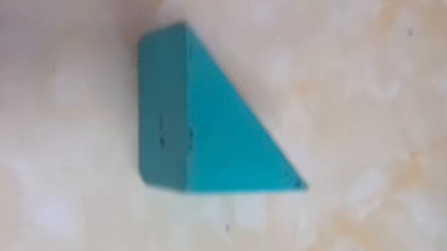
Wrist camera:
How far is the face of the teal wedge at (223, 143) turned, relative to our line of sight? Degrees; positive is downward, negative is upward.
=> 1
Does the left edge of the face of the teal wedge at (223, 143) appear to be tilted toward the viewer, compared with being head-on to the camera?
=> Yep.
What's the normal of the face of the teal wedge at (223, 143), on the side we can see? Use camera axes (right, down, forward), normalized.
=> (0.54, -0.01, -0.84)
